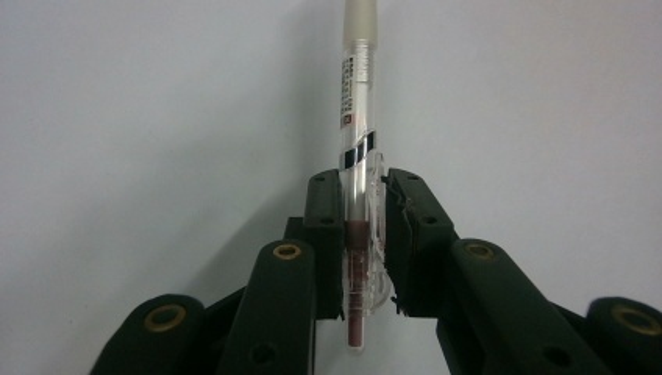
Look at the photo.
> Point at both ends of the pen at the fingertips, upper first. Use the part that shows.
<356, 0> and <366, 351>
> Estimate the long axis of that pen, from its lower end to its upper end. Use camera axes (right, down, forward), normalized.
x=-0.02, y=-0.99, z=0.10
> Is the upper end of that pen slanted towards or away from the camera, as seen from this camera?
Away.
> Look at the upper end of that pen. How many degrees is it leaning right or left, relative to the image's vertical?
2 degrees left.
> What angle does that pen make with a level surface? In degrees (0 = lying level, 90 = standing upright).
11 degrees.
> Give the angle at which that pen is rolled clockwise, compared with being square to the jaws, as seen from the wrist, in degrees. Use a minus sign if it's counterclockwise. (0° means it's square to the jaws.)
-1
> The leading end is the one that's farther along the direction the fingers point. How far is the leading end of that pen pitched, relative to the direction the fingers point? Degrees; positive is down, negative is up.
-67
